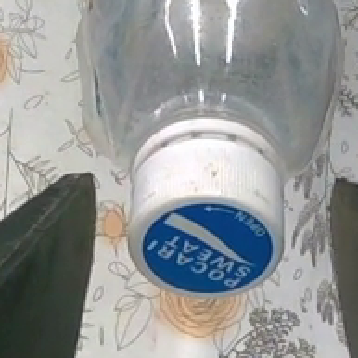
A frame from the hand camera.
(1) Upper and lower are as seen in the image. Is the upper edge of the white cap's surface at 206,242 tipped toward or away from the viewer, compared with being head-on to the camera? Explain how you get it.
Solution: Normal (right, down, forward): x=-0.11, y=0.59, z=-0.80
Result: Toward.
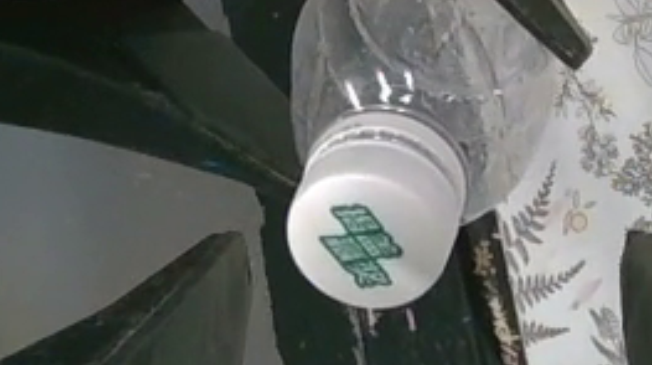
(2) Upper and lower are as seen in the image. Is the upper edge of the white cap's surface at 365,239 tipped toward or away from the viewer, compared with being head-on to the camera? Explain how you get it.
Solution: Normal (right, down, forward): x=-0.24, y=0.49, z=-0.84
Result: Toward.
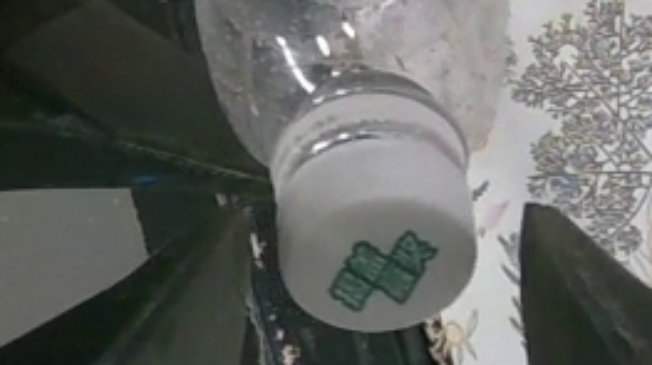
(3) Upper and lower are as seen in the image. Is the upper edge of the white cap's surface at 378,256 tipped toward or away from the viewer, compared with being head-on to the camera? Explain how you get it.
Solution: Normal (right, down, forward): x=0.01, y=0.60, z=-0.80
Result: Toward.
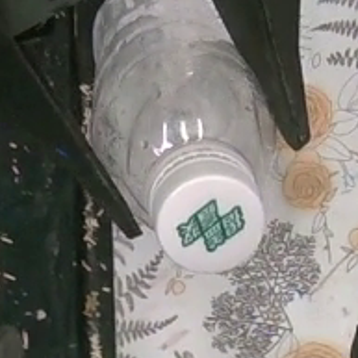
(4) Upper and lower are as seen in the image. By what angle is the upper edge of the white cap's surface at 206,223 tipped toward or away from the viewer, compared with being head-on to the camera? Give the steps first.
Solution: Normal (right, down, forward): x=0.08, y=0.36, z=-0.93
Result: 25 degrees toward.
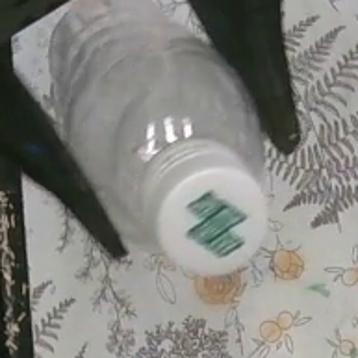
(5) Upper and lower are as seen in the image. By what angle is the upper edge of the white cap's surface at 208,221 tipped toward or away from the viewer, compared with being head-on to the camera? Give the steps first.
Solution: Normal (right, down, forward): x=0.16, y=0.29, z=-0.94
Result: 20 degrees toward.
